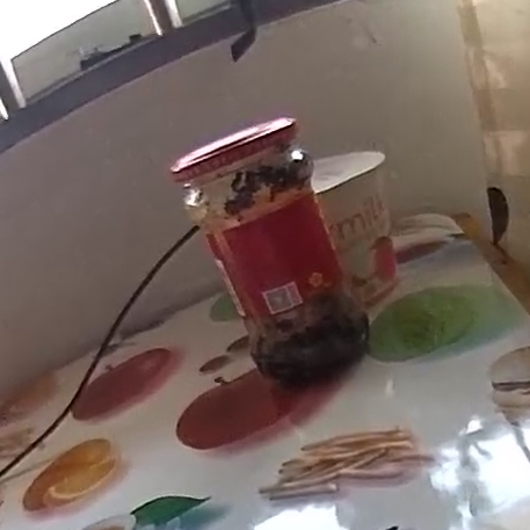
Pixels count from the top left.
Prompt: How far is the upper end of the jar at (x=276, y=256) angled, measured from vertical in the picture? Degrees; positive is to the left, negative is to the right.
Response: 20

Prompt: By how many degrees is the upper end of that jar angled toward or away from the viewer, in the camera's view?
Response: 14 degrees toward the viewer

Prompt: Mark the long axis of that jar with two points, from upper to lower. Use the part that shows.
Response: (x=232, y=134) and (x=322, y=379)

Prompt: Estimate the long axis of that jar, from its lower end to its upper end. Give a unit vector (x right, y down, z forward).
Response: (-0.35, -0.91, -0.23)

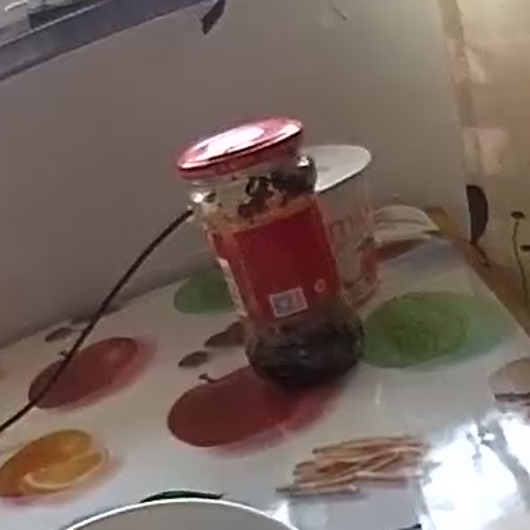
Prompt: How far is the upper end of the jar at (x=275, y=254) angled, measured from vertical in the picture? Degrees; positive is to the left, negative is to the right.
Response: 20

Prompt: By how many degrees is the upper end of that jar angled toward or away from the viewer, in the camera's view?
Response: 19 degrees toward the viewer

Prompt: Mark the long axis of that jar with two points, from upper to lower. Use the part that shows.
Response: (x=229, y=127) and (x=321, y=383)

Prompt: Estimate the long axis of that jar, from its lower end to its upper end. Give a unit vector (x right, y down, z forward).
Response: (-0.32, -0.89, -0.33)

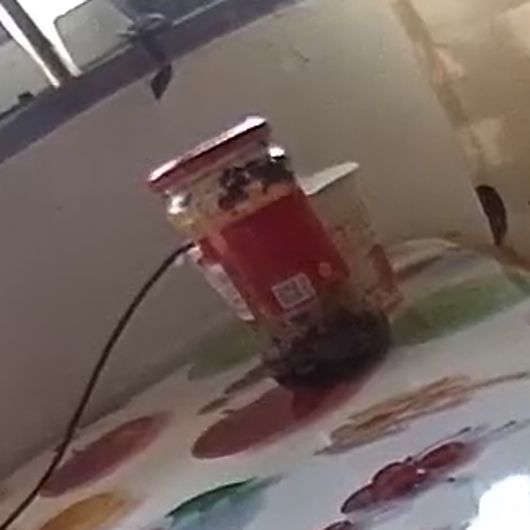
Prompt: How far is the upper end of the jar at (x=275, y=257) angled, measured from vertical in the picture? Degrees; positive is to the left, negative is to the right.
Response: 34

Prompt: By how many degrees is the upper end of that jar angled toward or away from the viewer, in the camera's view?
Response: 7 degrees toward the viewer

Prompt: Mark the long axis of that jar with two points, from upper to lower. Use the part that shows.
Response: (x=196, y=145) and (x=350, y=373)

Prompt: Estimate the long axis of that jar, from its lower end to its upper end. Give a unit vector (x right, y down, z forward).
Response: (-0.52, -0.84, -0.12)

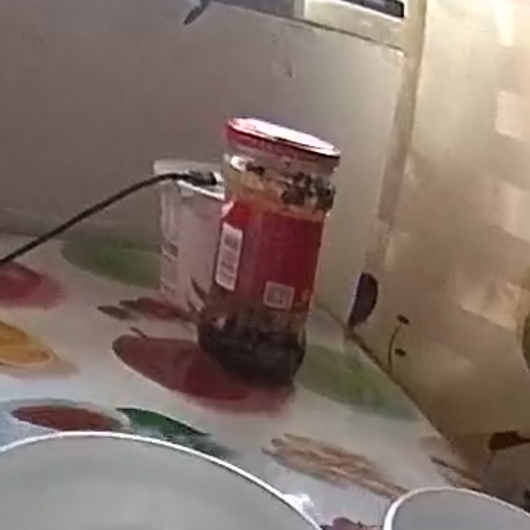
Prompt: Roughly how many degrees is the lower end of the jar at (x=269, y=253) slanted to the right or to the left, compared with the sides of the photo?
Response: 9 degrees to the left

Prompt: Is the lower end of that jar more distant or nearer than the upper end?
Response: more distant

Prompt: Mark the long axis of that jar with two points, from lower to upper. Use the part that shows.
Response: (x=246, y=378) and (x=285, y=126)

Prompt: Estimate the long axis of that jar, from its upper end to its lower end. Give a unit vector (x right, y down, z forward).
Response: (-0.21, 0.95, 0.22)

